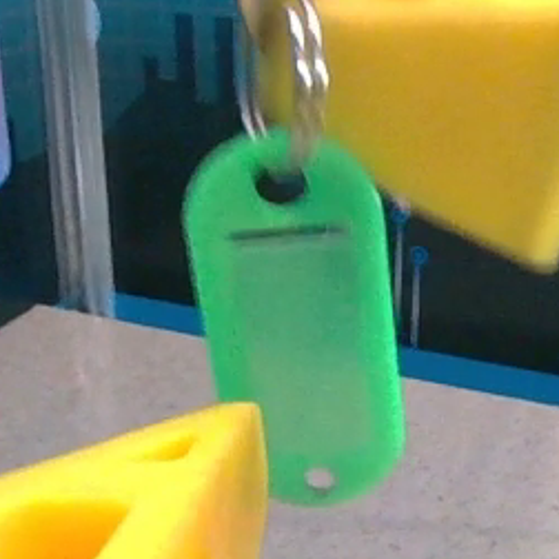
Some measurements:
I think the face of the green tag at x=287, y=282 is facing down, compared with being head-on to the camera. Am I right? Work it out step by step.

Normal (right, down, forward): x=-0.09, y=0.53, z=-0.84
Result: Yes.

